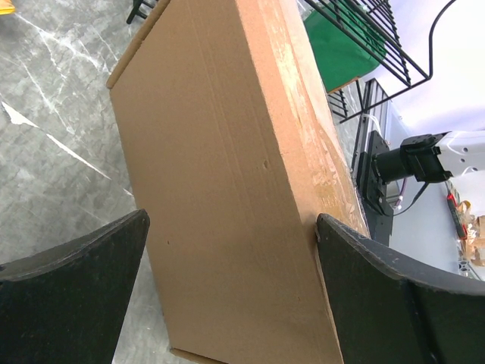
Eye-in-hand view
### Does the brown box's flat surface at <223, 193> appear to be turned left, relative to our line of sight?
yes

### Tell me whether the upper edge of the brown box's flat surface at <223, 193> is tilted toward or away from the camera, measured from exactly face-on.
toward

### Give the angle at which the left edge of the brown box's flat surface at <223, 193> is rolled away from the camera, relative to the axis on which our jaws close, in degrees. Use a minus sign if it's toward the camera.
46

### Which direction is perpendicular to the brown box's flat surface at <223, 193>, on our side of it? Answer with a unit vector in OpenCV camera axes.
[-0.72, 0.13, -0.68]

